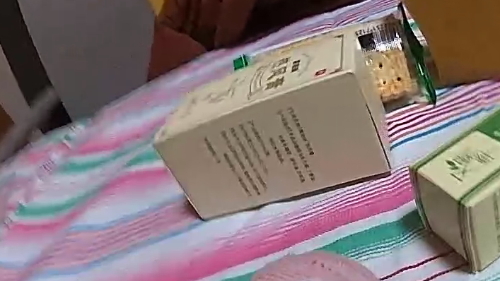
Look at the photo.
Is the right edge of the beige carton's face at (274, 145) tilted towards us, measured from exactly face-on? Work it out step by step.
Normal (right, down, forward): x=-0.21, y=0.50, z=-0.84
Result: Yep.
